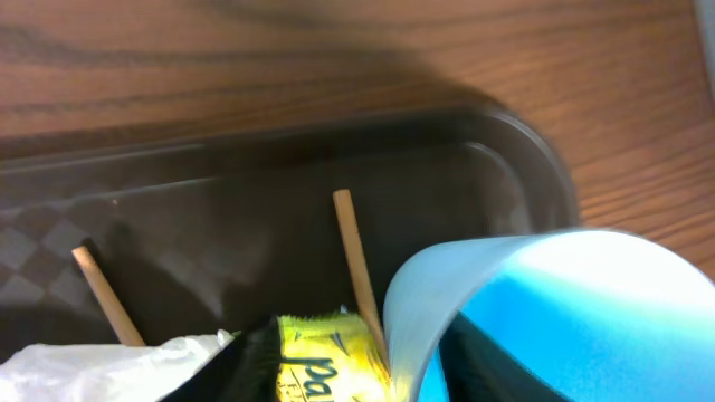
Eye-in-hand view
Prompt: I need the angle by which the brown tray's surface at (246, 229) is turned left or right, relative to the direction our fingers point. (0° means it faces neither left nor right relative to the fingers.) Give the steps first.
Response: Normal (right, down, forward): x=0.16, y=-0.05, z=-0.99
Fingers: x=0.01, y=-0.44, z=0.90
Result: 11 degrees right.

